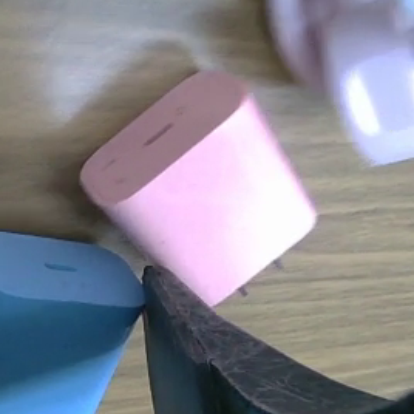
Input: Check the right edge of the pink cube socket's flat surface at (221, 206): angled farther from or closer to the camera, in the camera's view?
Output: Farther.
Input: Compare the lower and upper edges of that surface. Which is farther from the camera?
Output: Lower.
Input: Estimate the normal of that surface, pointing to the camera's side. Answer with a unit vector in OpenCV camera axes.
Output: [0.44, 0.37, -0.82]
